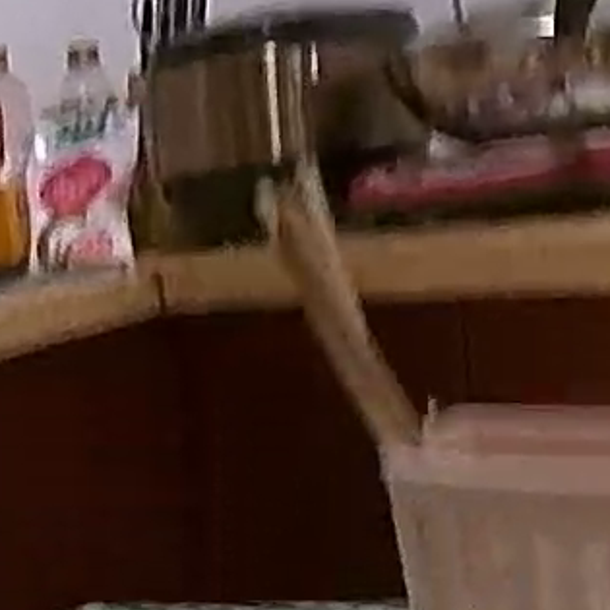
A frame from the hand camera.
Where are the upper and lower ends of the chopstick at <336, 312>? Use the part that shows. <276, 173> and <402, 450>
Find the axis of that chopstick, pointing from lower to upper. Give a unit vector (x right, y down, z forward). (-0.44, -0.90, -0.07)
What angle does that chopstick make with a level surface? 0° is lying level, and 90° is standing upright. 72°
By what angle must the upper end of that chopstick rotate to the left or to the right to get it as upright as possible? turn it 18° right
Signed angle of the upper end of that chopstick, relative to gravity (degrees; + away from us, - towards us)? 1
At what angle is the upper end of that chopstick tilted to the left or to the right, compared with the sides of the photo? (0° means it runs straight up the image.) 24° left
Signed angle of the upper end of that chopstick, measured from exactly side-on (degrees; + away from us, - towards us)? -5
